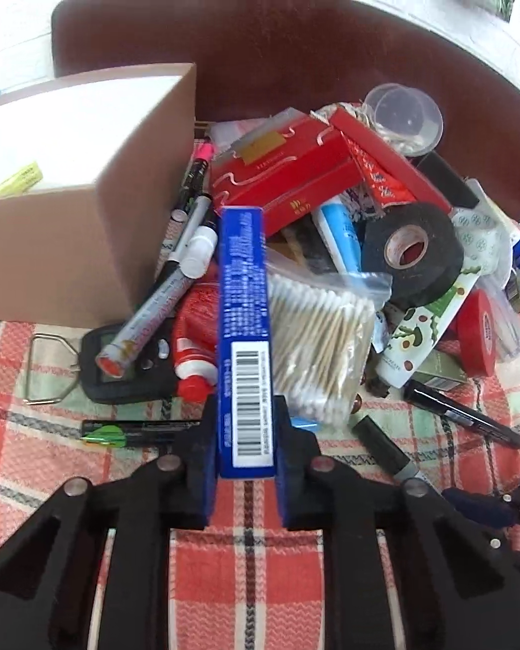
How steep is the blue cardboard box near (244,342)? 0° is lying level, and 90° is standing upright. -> 14°
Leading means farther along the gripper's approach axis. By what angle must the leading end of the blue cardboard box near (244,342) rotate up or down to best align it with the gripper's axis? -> Turn it 55° down
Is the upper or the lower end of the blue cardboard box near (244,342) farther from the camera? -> Upper
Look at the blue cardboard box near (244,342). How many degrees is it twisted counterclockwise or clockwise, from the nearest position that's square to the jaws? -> 2° counterclockwise
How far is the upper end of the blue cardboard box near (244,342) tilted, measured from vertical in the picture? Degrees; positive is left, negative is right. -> 1
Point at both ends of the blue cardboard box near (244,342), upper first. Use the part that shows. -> (241,206) and (247,479)
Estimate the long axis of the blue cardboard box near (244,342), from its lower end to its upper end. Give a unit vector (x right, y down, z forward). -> [-0.04, -0.94, 0.34]
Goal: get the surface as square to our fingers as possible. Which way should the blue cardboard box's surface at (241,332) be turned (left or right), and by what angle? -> Turn it 9° left
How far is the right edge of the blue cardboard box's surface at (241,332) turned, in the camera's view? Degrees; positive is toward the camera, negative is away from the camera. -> -7
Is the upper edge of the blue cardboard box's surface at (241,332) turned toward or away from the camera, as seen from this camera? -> Away
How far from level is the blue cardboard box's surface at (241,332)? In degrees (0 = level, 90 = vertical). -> 14°
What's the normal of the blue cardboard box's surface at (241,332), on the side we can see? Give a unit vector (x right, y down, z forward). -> [0.17, -0.33, -0.93]
